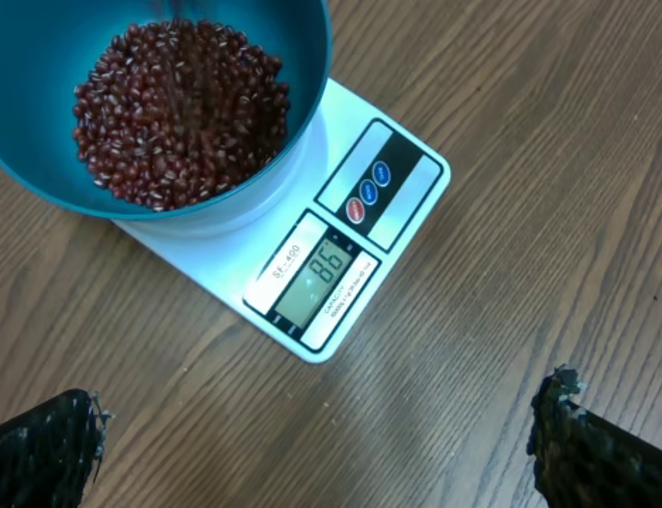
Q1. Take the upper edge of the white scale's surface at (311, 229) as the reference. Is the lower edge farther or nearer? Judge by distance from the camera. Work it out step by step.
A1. Normal (right, down, forward): [0.13, -0.12, -0.98]
Result: nearer

